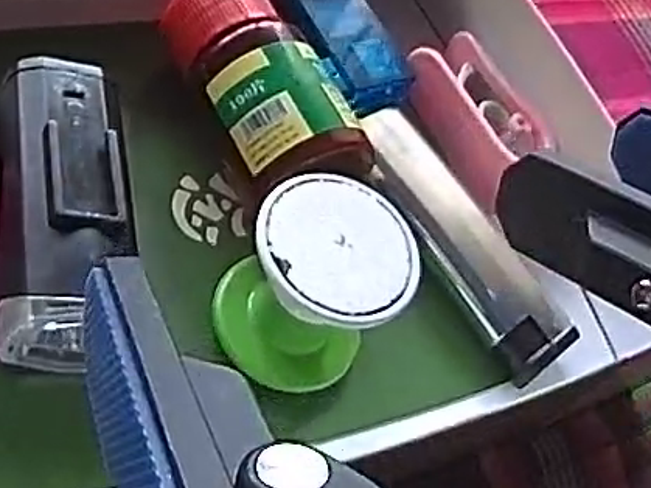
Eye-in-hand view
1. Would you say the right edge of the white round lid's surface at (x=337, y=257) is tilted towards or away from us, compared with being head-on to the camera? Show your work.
Normal (right, down, forward): x=0.38, y=-0.55, z=-0.74
Result: away
